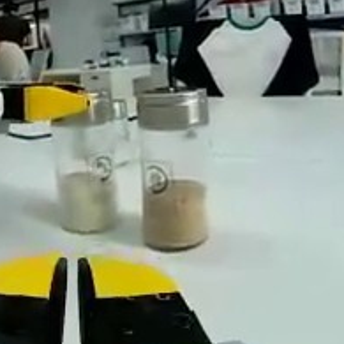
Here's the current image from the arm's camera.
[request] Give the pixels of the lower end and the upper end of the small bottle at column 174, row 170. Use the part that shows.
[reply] column 172, row 249 and column 172, row 91
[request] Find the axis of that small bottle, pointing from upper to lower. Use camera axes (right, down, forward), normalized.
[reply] [0.01, 0.95, 0.33]
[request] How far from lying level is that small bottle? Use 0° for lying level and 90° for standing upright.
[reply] 88 deg
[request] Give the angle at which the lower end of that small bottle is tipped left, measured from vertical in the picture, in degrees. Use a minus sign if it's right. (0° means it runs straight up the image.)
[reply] 0
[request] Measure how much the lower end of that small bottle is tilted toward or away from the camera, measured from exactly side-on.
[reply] away by 20 deg
